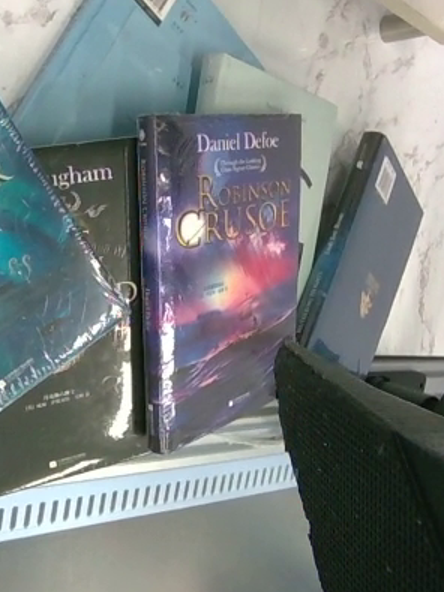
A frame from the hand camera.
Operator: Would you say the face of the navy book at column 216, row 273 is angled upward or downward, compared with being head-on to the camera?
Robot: Downward
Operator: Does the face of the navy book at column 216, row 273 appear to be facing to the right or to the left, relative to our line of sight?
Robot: To the right
